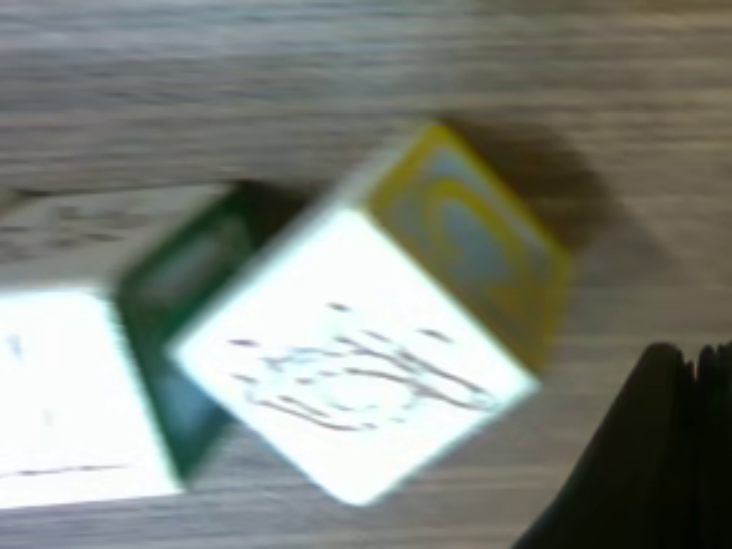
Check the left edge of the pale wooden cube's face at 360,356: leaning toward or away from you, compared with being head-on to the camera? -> away from me
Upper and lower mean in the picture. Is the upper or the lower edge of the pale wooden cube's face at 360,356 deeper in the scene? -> the lower edge
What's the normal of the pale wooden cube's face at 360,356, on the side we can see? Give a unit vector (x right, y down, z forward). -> x=-0.32, y=0.47, z=-0.82
